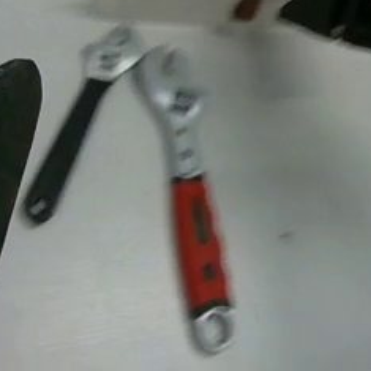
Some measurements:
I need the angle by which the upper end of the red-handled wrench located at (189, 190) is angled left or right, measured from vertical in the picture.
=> 10° left
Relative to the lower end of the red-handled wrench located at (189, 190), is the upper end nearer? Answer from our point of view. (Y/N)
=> N
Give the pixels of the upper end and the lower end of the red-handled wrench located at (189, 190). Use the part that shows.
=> (164, 45) and (218, 352)
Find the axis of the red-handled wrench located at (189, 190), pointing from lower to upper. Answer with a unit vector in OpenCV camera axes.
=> [-0.18, -0.94, 0.28]
